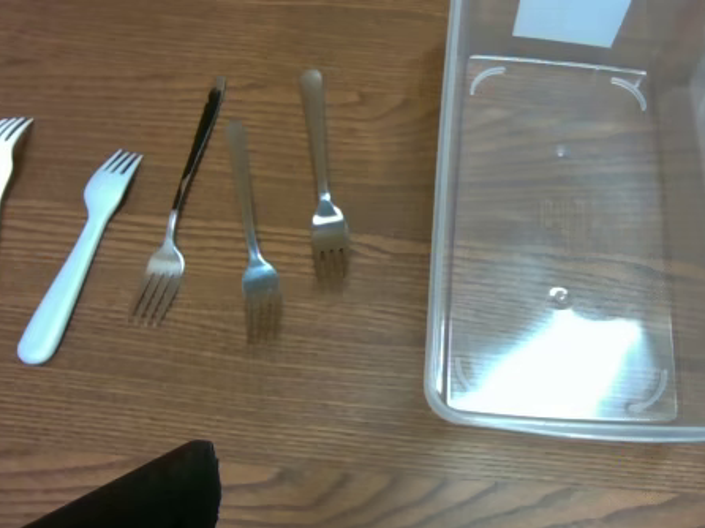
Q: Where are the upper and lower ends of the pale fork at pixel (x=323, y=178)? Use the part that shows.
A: (x=310, y=70) and (x=335, y=279)
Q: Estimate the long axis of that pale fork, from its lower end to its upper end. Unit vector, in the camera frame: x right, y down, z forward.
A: (-0.11, -0.91, 0.41)
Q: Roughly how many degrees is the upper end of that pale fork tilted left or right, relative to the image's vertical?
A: Left by 7°
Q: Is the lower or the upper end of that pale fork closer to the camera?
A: Lower
